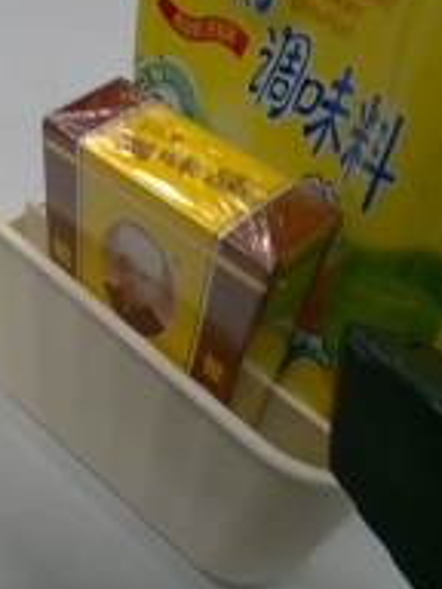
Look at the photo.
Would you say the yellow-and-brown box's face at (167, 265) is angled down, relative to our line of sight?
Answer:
yes
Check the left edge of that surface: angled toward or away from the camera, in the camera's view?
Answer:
away
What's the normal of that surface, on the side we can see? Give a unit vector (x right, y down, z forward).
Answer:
(-0.59, 0.45, -0.67)
